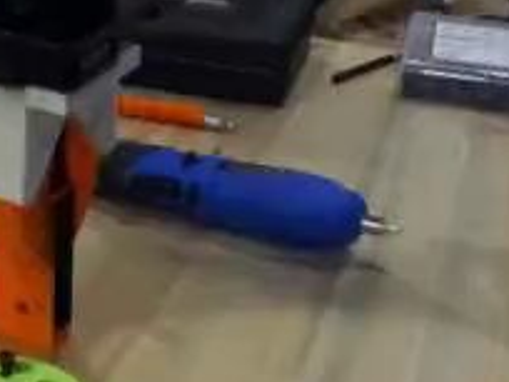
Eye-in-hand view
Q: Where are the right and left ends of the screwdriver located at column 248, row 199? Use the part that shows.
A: column 398, row 230 and column 102, row 168
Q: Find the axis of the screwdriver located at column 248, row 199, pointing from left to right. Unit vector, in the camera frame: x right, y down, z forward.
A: [0.95, 0.20, -0.26]
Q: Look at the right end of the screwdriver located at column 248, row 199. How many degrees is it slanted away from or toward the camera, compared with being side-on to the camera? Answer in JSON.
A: {"direction": "toward", "degrees": 16}
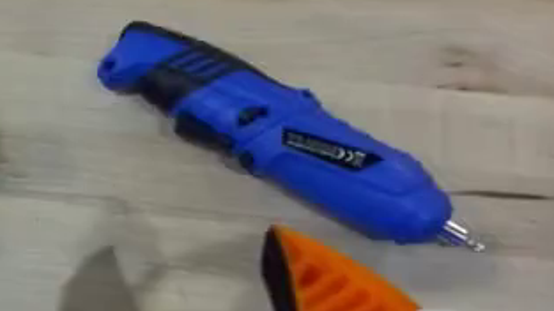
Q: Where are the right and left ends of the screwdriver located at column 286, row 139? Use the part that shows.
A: column 481, row 252 and column 113, row 39
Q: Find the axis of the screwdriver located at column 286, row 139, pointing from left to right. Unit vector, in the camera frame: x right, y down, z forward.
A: [0.85, 0.53, -0.01]
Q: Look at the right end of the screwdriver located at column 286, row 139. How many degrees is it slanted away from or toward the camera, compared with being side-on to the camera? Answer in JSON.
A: {"direction": "toward", "degrees": 1}
